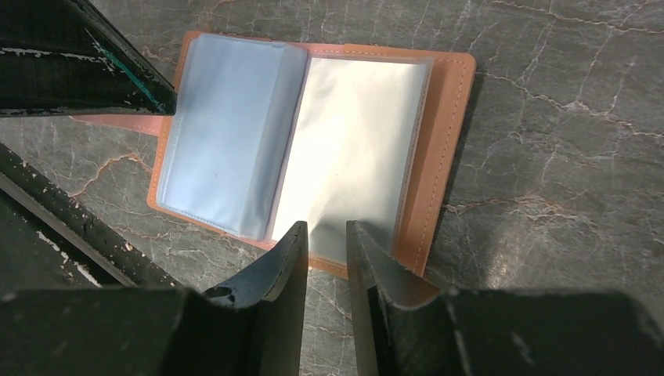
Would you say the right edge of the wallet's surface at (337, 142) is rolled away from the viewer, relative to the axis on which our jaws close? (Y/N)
N
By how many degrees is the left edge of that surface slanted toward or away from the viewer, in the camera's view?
Away from the viewer by 16°.
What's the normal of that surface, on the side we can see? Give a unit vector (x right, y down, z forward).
(-0.29, -0.02, -0.96)
